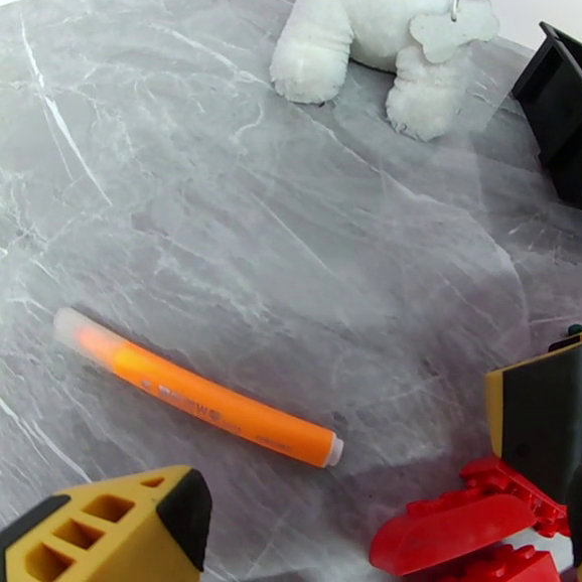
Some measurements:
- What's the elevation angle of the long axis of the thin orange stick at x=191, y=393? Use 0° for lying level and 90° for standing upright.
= 1°
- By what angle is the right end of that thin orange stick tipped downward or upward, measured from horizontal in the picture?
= 26° downward
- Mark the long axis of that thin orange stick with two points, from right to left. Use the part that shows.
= x=341, y=456 and x=55, y=315
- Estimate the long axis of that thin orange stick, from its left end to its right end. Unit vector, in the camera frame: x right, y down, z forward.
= (0.92, 0.39, -0.07)
